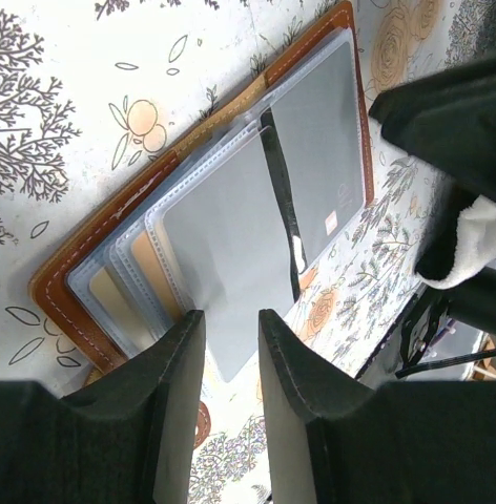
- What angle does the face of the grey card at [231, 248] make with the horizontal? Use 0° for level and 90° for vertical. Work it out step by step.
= Normal (right, down, forward): x=0.75, y=0.35, z=-0.56
Up: x=0.76, y=0.33, z=-0.56
Result: 2 degrees
